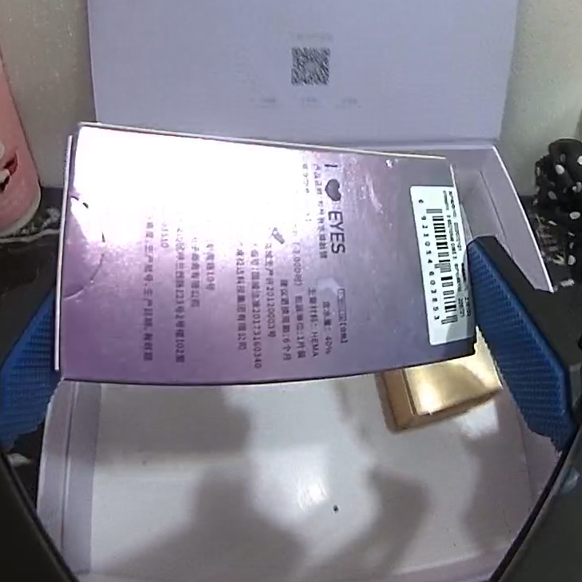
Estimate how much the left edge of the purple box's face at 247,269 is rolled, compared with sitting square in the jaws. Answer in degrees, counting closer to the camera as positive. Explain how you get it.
Normal (right, down, forward): (0.34, -0.09, -0.93)
Line between the fingertips: (1.00, 0.00, 0.04)
Result: 18
